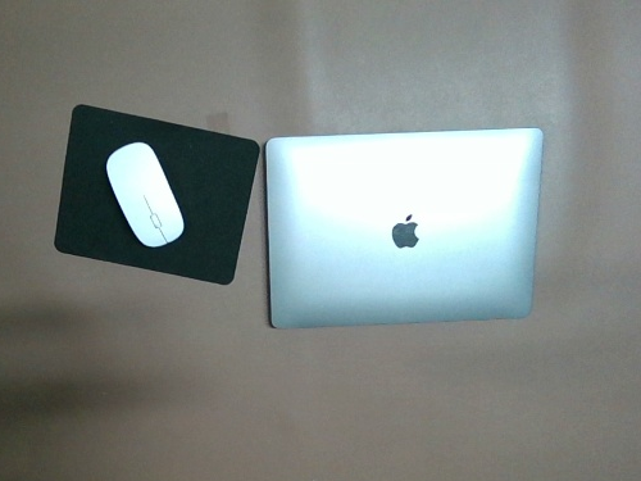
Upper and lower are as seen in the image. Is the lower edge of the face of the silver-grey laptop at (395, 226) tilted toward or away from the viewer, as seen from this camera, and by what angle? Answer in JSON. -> {"direction": "away", "degrees": 2}
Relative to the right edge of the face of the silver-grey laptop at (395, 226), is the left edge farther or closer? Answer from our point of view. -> closer
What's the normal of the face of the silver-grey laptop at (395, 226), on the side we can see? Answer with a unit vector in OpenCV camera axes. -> (0.17, 0.05, -0.98)
